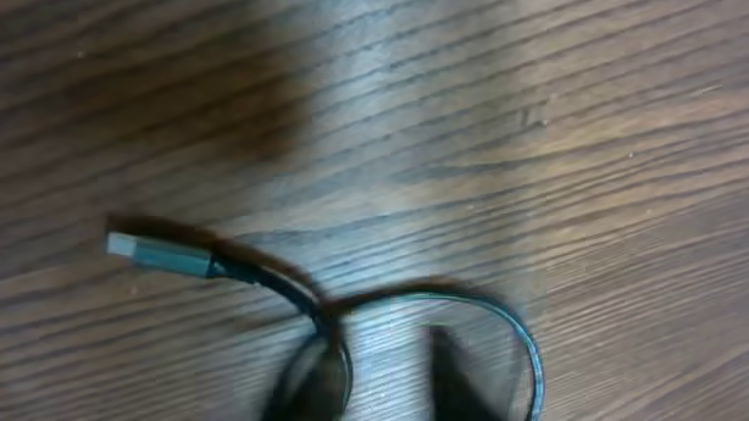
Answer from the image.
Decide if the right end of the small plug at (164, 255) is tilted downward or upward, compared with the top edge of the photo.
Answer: Downward
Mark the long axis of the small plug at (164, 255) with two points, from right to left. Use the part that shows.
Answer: (218, 267) and (105, 242)
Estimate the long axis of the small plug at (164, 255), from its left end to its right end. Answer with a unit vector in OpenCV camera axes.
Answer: (0.94, 0.26, 0.21)
